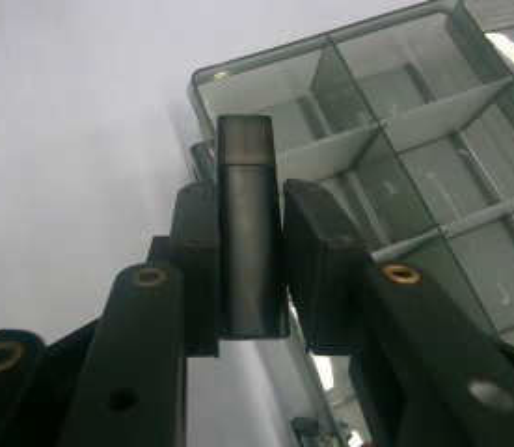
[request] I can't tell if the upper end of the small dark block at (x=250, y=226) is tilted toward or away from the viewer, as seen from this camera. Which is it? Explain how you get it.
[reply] Ends: upper (x=246, y=114); lower (x=254, y=338)
Axis, lower to upper (right, down, forward): (-0.04, -0.90, 0.44)
Result: Away.
